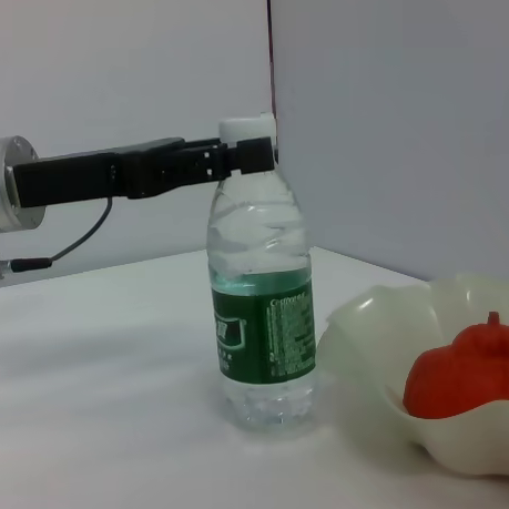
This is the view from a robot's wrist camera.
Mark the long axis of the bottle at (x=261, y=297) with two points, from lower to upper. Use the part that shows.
(x=272, y=427) and (x=250, y=172)
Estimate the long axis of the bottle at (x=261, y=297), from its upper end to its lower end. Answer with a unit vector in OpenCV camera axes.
[0.08, 0.99, 0.14]
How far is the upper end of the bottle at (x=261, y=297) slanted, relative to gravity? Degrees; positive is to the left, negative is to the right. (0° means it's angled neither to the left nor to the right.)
1
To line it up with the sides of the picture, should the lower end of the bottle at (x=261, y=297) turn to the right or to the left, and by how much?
turn it 5 deg left
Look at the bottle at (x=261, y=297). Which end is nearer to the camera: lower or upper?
upper
